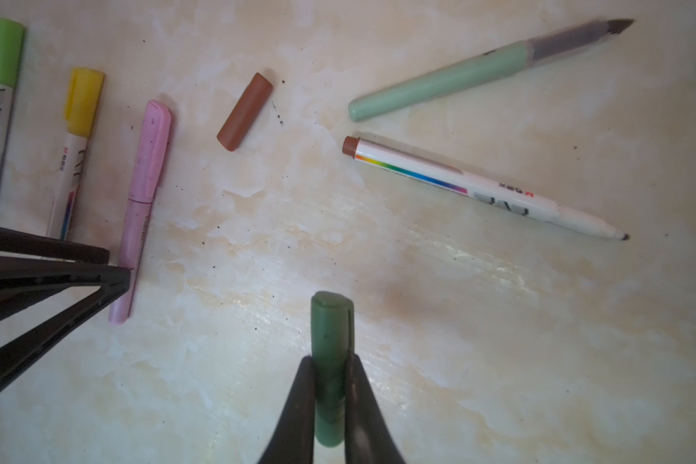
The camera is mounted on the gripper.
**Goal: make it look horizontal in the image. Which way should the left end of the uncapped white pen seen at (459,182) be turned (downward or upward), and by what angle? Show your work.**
Ends: left (343,143); right (628,238)
Result: Turn it 19 degrees downward

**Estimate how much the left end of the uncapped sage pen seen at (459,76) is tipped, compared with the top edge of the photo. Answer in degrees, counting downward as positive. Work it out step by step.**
Ends: left (348,112); right (633,21)
Result: 18

